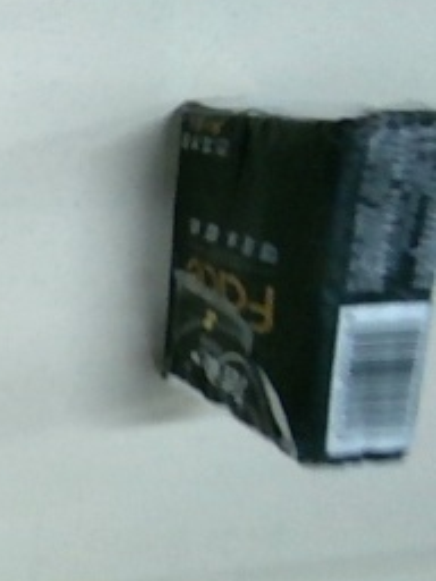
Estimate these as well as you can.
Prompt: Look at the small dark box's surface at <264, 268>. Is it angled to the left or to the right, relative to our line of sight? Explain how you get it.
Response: Normal (right, down, forward): x=-0.81, y=0.08, z=-0.58
Result: To the left

